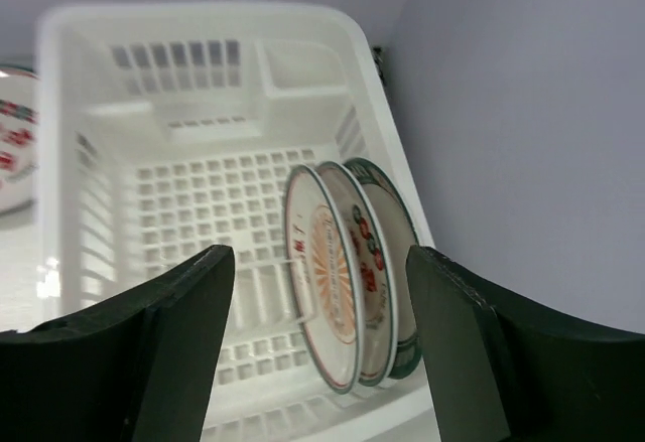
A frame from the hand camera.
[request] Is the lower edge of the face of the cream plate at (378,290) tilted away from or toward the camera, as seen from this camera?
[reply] Away
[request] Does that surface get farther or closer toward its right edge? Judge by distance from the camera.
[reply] Closer
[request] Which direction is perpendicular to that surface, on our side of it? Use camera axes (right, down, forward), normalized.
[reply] x=-0.73, y=0.15, z=-0.67
